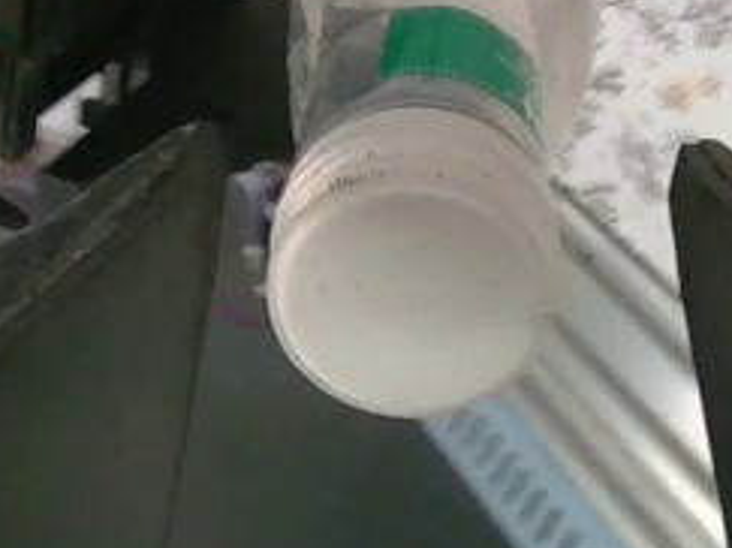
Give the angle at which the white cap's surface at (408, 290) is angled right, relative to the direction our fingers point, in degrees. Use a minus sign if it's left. -2
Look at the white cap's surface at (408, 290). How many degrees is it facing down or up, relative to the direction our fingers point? 30° up
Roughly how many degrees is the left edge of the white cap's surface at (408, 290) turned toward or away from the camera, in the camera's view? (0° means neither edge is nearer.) 5° away from the camera
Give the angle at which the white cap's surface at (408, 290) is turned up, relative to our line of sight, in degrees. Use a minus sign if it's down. -33
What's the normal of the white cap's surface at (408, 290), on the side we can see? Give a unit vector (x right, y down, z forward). (-0.11, 0.53, -0.84)
